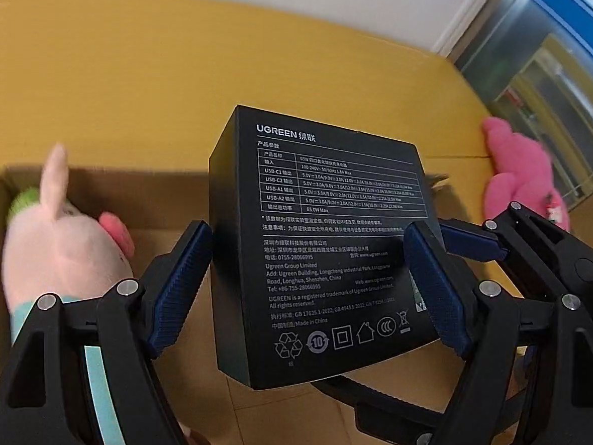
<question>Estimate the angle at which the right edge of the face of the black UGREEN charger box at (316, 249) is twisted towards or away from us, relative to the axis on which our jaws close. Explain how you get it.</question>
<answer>Normal (right, down, forward): [0.43, -0.21, -0.88]
Line between the fingertips: [1.00, 0.01, -0.02]
Result: away from us by 27 degrees</answer>
